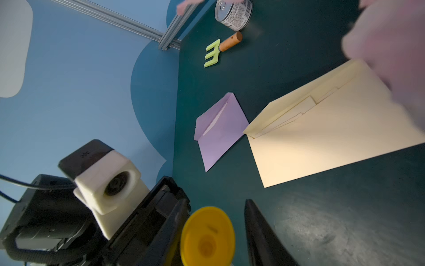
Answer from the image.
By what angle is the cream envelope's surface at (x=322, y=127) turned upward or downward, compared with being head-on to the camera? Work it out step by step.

Normal (right, down, forward): [-0.80, -0.05, -0.60]
Result: Upward by 4 degrees

